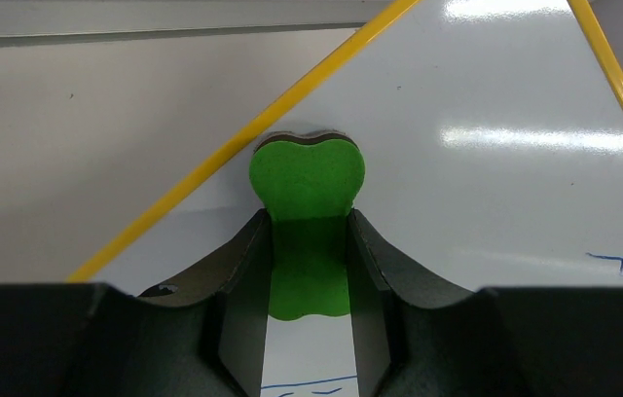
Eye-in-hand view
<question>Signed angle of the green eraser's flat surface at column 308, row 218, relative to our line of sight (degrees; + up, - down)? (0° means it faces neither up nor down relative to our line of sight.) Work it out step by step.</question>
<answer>Normal (right, down, forward): [0.06, 0.44, -0.90]
Result: -29</answer>
